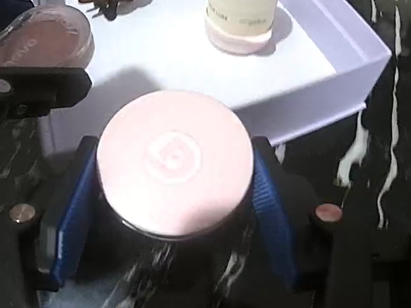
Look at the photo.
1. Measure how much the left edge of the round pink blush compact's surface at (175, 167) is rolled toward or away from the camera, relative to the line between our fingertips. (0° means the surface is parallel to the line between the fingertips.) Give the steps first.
Normal (right, down, forward): [0.05, -0.39, -0.92]
Line between the fingertips: [1.00, -0.01, 0.09]
Result: away by 2°
